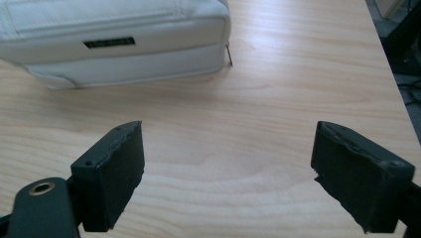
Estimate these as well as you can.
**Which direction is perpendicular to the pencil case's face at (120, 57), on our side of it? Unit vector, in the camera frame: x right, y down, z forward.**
[0.13, 0.93, -0.36]

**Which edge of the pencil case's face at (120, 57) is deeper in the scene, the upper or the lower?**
lower

